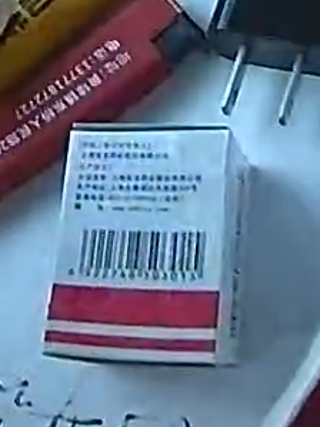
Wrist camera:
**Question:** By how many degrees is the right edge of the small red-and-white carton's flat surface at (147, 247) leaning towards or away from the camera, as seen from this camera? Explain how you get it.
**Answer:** Normal (right, down, forward): x=-0.21, y=-0.19, z=-0.96
Result: 13° towards.

